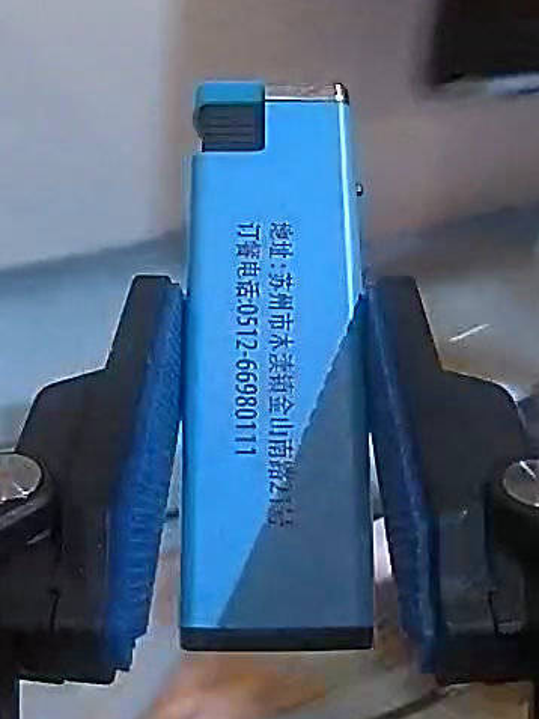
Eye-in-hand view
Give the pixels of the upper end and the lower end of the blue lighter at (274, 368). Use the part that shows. (270, 80) and (278, 652)
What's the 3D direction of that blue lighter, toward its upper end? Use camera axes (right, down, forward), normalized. x=-0.01, y=-0.94, z=0.34
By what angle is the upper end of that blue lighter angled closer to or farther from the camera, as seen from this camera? 21° farther from the camera
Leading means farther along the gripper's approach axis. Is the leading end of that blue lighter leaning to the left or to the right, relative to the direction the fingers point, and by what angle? 1° to the left
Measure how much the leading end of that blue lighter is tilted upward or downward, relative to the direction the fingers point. 37° upward
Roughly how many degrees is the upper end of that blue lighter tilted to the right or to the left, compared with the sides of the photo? 1° to the left
